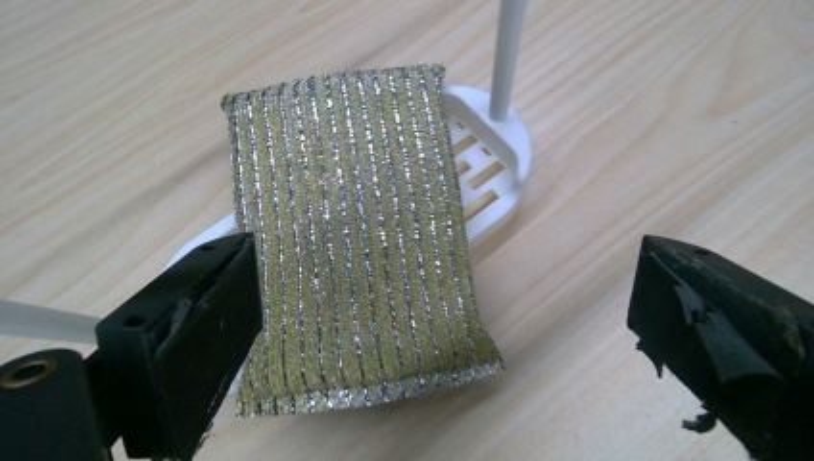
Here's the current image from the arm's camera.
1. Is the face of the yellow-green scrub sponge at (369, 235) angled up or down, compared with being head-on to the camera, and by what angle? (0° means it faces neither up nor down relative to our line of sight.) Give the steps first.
Normal (right, down, forward): x=-0.05, y=-0.26, z=-0.96
Result: 15° up
